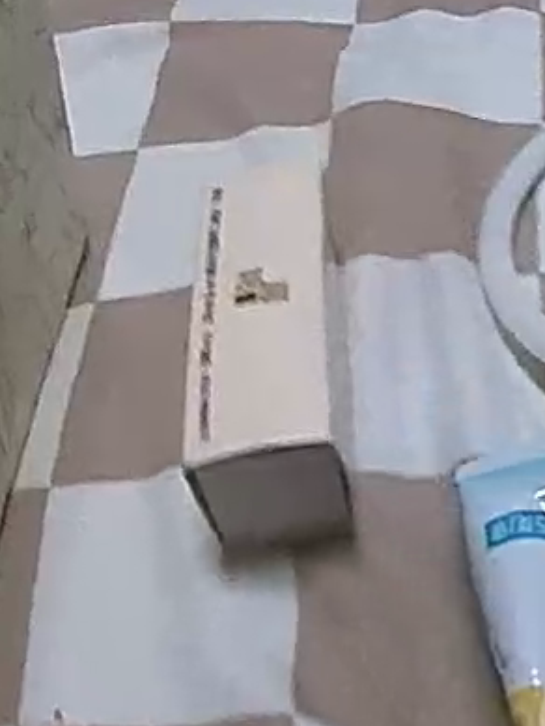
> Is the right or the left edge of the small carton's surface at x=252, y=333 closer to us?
Right
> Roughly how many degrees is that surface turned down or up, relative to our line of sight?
45° up
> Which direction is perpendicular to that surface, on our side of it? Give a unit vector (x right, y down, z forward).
x=-0.19, y=-0.67, z=-0.71
